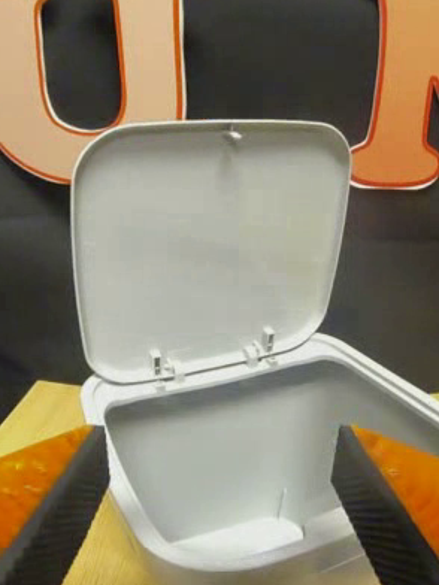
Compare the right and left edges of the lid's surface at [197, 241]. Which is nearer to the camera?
the left edge

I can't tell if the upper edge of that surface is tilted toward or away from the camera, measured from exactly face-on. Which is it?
toward the camera

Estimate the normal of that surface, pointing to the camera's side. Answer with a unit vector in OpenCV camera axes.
x=0.42, y=0.47, z=-0.77

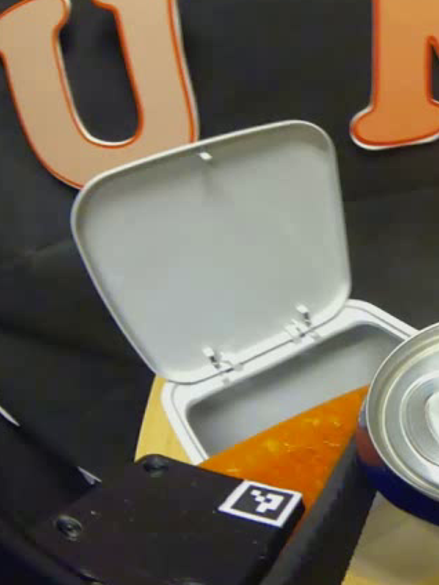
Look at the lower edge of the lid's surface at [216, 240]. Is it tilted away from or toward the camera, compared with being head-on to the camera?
away from the camera

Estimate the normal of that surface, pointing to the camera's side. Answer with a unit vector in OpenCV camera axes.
x=0.36, y=0.47, z=-0.81

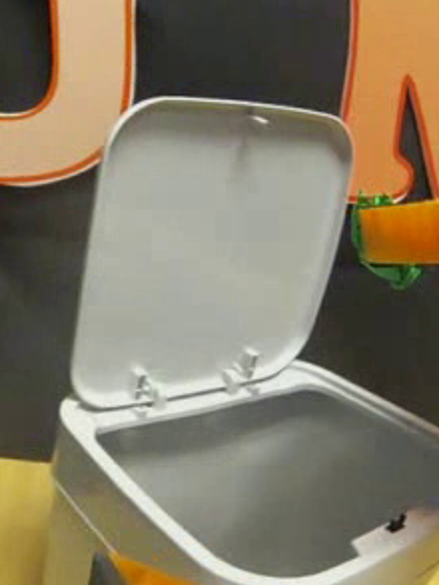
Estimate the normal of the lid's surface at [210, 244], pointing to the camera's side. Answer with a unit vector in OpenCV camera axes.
x=0.61, y=0.40, z=-0.68

